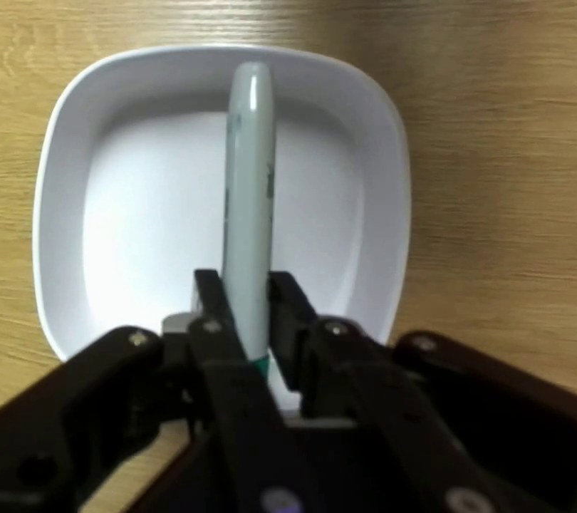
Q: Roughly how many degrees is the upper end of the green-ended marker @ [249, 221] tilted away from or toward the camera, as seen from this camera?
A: 4° away.
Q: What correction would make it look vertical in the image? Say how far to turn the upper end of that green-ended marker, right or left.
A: Turn it 1° left.
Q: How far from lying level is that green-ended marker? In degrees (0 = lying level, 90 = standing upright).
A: 7°.
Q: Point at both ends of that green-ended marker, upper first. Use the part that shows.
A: [252, 62] and [246, 374]
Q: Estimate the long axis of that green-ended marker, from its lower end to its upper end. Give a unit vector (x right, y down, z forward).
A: [0.02, -1.00, 0.00]
